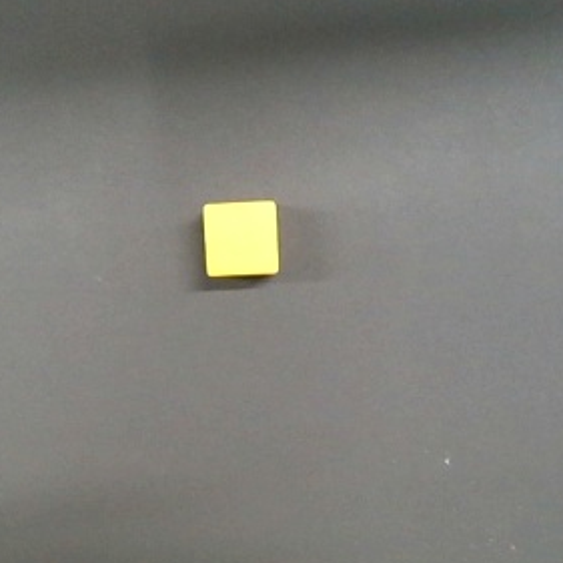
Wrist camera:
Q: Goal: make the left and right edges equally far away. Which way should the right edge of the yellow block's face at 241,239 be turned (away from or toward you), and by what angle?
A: Turn it toward me by 1°
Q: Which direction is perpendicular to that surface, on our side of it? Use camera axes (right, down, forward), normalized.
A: x=0.06, y=0.03, z=-1.00
